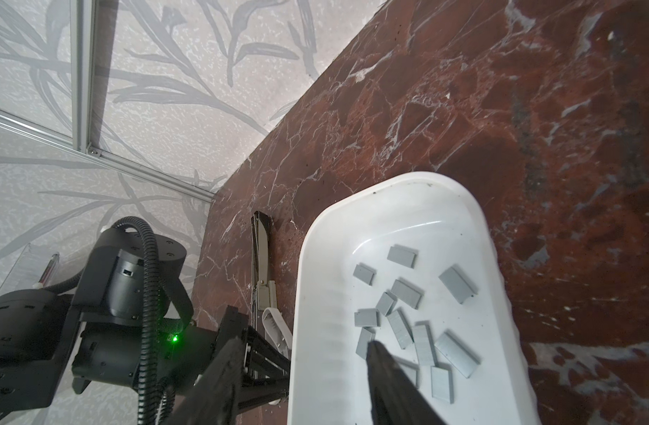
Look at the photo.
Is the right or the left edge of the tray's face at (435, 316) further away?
Left
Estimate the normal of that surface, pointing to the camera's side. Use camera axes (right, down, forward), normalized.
x=-0.72, y=-0.32, z=-0.62
